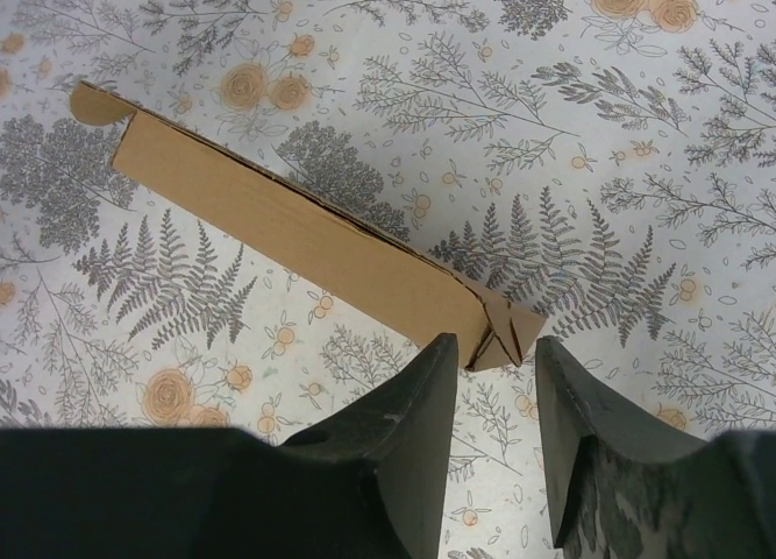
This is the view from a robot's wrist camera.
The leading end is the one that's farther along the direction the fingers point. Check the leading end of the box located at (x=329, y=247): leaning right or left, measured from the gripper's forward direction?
Left
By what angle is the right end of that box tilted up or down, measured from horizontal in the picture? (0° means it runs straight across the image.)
29 degrees down
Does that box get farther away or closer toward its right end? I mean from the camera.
Closer
